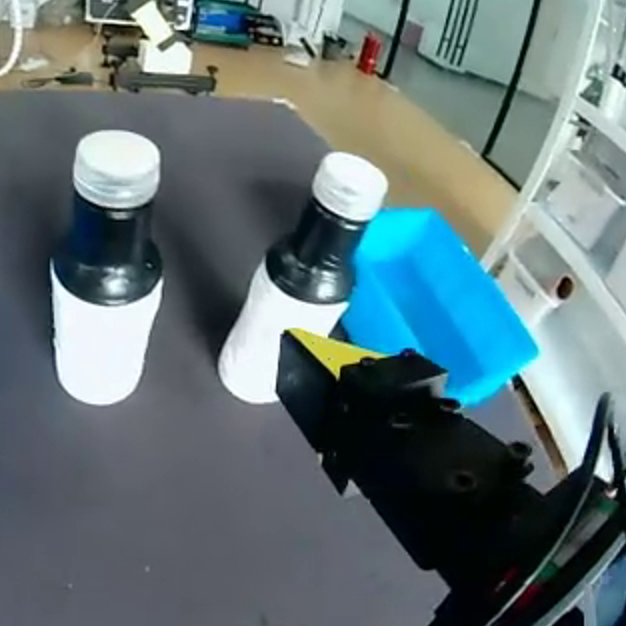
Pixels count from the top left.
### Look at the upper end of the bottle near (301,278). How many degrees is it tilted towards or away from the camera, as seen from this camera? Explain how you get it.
Ends: upper (368,162); lower (224,388)
Axis, lower to upper (right, down, forward): (0.47, -0.65, -0.59)
Result: 37 deg towards the camera.

